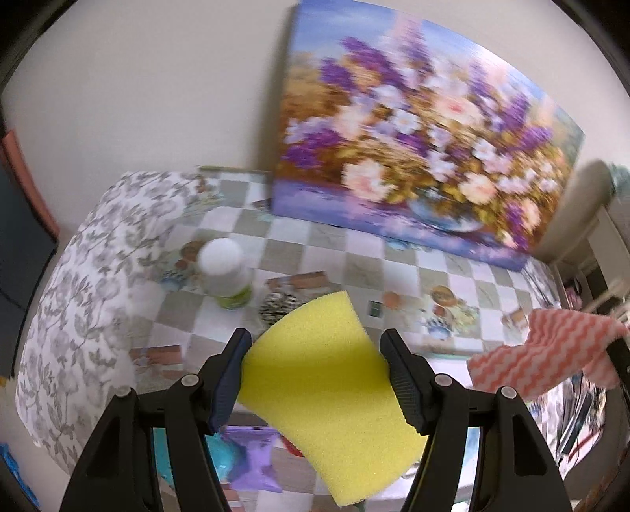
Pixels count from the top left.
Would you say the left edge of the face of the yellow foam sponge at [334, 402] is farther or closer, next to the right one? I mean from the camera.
Closer
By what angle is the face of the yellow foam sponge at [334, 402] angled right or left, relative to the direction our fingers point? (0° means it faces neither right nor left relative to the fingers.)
4° right
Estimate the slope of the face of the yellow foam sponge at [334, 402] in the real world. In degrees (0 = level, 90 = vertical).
7°
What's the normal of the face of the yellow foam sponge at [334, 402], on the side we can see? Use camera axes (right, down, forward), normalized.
(0.08, -0.47, -0.88)
